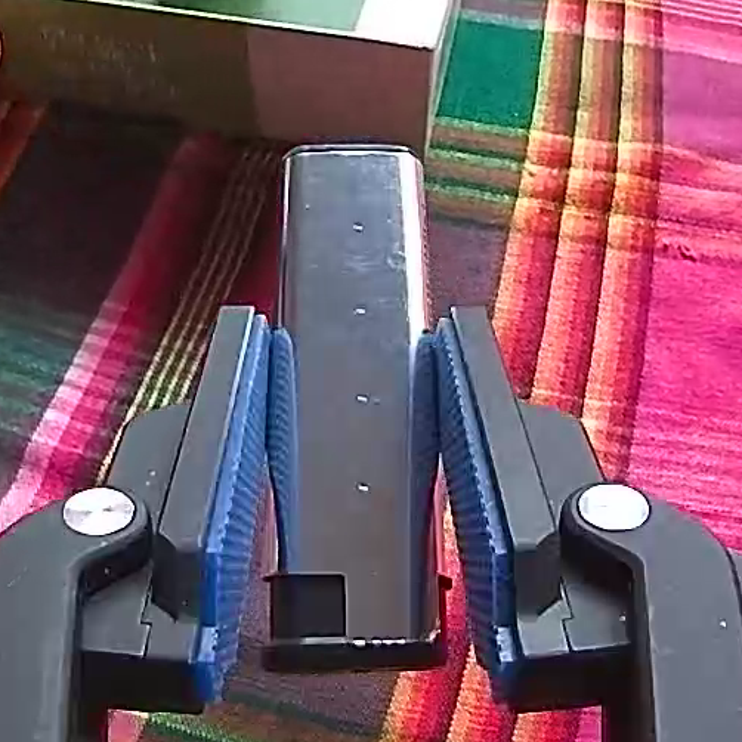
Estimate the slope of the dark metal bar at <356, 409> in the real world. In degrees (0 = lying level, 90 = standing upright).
5 degrees
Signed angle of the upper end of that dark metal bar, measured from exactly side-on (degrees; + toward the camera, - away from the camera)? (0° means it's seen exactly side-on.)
-21
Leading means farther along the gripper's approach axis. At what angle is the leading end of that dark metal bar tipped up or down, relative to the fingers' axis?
up by 37 degrees
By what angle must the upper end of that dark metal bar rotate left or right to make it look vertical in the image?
0 degrees
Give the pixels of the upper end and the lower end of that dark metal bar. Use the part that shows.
<355, 145> and <357, 670>
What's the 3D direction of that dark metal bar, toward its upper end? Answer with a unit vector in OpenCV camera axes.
(-0.01, -0.93, 0.37)
